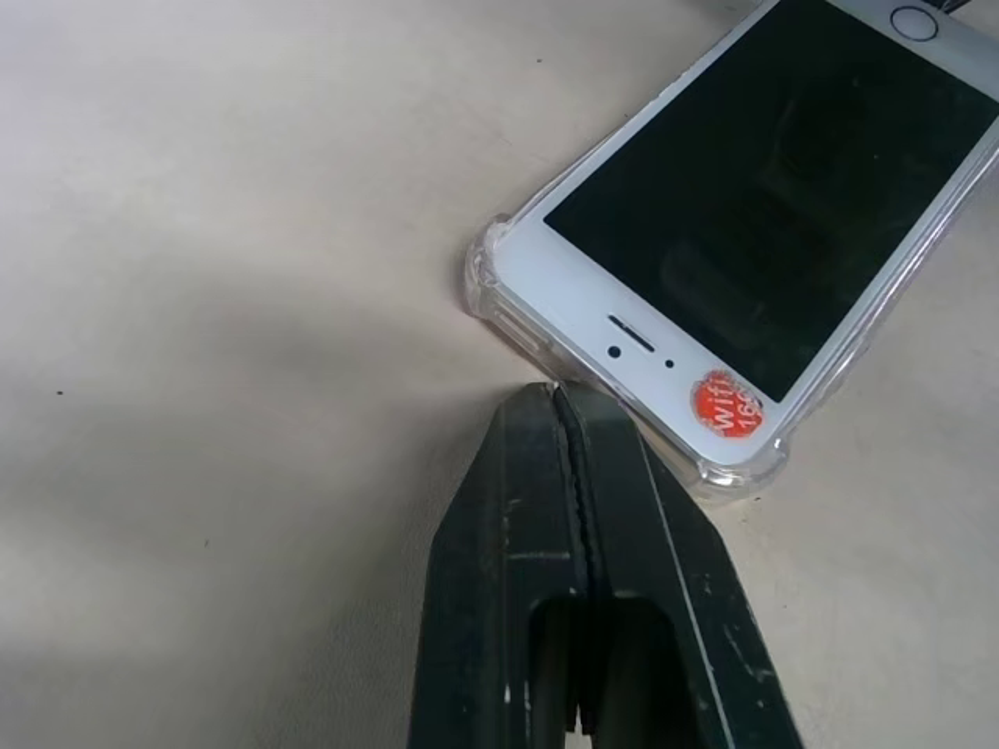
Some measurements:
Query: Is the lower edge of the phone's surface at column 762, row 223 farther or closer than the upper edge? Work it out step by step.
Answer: Normal (right, down, forward): (0.07, -0.37, -0.93)
Result: Closer.
